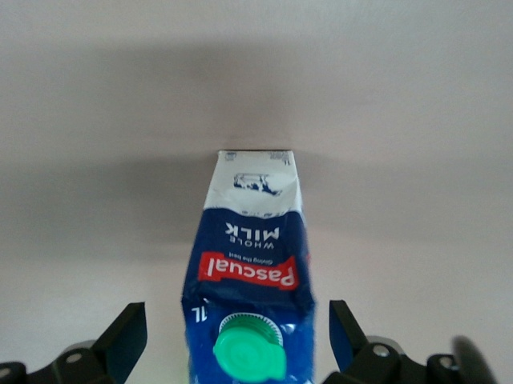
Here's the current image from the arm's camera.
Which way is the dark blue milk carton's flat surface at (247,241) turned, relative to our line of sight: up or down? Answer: up
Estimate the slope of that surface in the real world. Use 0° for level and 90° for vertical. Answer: 85 deg
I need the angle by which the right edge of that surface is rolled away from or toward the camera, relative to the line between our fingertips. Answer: 2 deg away
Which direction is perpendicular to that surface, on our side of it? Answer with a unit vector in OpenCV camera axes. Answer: x=0.02, y=-0.83, z=-0.56
